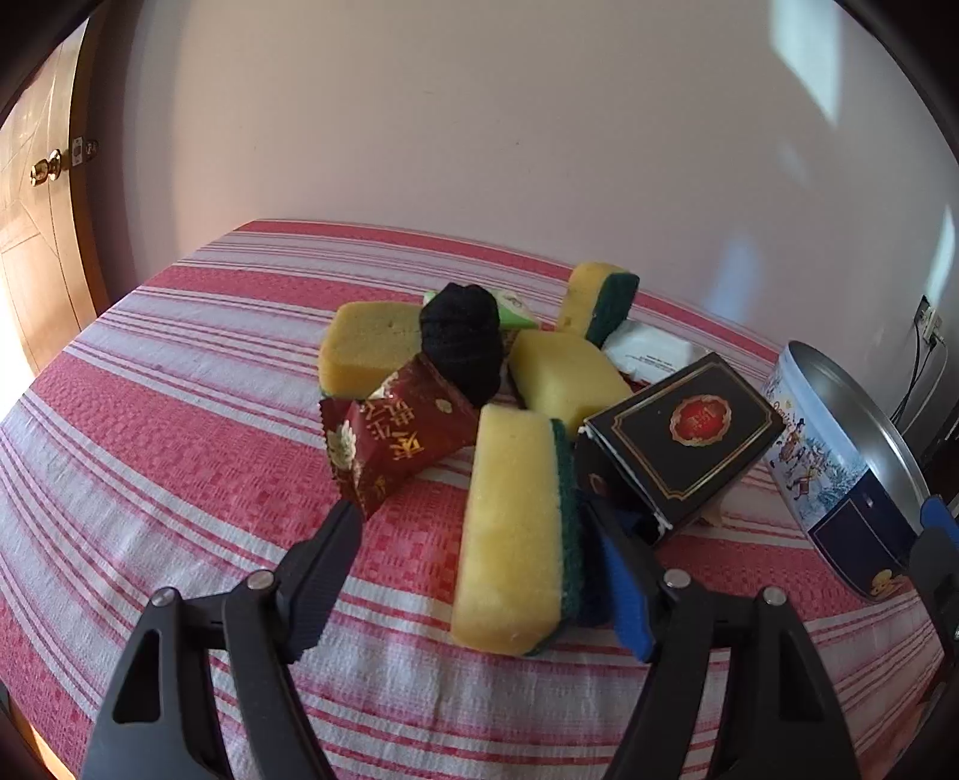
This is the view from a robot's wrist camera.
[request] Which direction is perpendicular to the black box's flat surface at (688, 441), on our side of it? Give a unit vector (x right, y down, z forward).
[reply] [-0.05, -0.65, -0.76]
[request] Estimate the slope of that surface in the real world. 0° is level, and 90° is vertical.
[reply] 17 deg
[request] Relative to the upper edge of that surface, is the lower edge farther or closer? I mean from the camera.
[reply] Closer
